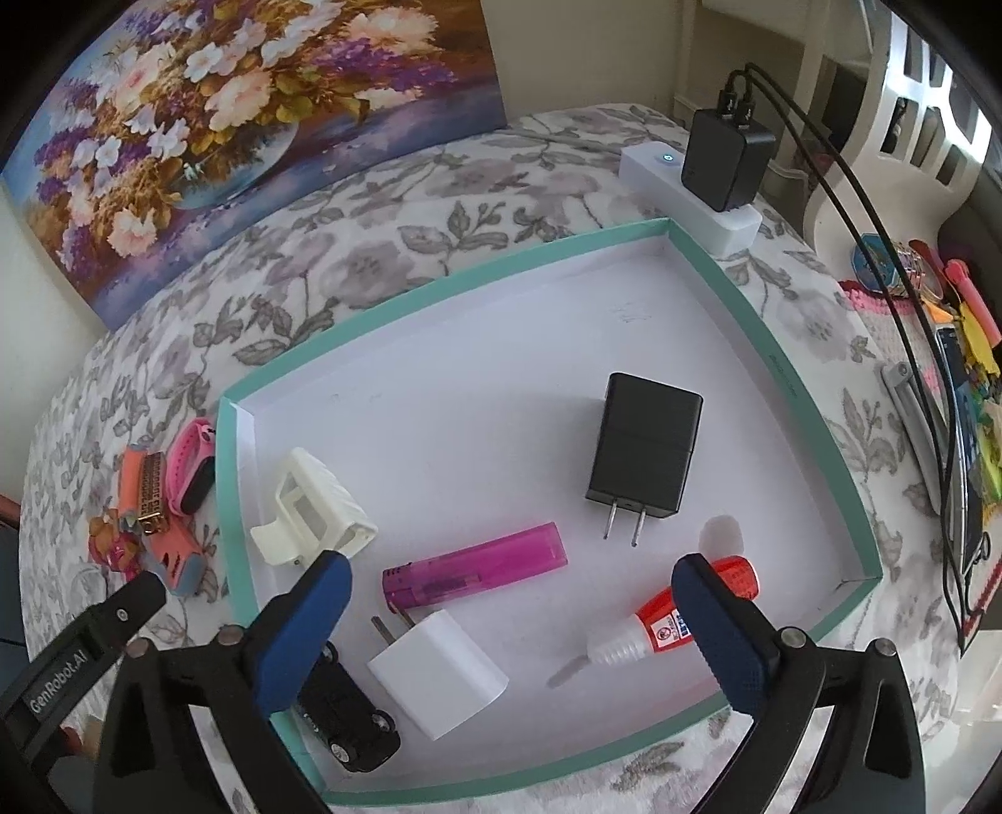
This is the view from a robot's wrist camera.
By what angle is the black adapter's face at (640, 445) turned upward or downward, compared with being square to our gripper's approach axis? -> Up by 29 degrees
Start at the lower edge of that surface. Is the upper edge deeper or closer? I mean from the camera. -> Deeper
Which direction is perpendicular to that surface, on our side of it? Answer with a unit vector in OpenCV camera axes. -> (-0.14, -0.32, -0.94)
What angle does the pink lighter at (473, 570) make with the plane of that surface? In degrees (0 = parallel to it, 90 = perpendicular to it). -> 2 degrees
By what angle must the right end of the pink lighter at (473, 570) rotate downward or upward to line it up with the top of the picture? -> Turn it down by 16 degrees
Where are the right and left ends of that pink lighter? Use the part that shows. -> (562, 543) and (384, 592)
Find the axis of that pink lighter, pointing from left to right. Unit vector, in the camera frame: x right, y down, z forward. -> (0.95, -0.31, 0.00)
